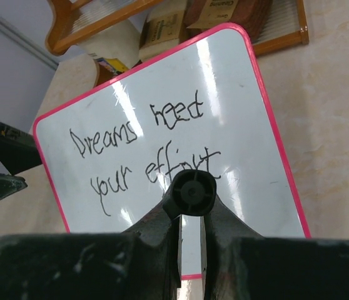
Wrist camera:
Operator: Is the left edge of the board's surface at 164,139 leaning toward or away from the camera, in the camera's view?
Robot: away from the camera
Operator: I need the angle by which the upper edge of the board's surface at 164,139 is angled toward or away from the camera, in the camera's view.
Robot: toward the camera by 8°
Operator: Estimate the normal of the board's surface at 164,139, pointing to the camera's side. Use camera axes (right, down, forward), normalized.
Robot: (-0.43, 0.16, -0.89)
